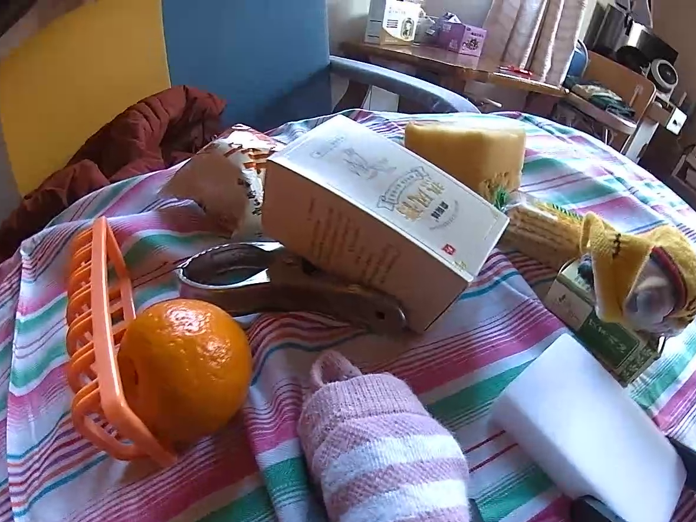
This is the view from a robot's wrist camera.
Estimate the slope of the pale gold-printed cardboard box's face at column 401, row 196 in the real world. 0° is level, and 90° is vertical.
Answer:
18 degrees
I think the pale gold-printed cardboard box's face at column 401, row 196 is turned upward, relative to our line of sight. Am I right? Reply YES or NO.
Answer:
YES
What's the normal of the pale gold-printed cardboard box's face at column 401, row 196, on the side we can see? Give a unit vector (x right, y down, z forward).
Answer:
x=0.17, y=-0.54, z=-0.82
